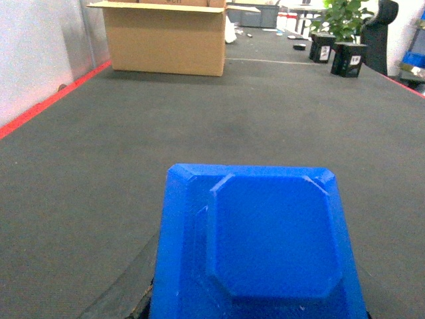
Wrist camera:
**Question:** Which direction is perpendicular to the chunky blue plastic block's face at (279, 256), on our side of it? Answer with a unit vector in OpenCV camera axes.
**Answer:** (0.06, -0.29, -0.96)

